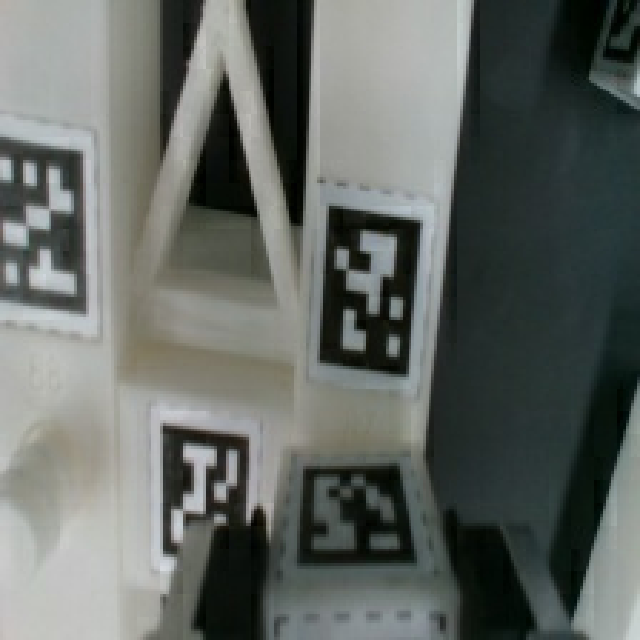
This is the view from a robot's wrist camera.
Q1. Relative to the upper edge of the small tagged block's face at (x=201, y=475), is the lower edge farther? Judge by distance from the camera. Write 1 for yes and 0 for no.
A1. 1

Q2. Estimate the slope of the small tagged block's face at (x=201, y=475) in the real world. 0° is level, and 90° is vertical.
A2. 2 degrees

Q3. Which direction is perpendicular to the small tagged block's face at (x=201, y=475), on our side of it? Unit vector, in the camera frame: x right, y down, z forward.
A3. [-0.02, 0.31, -0.95]

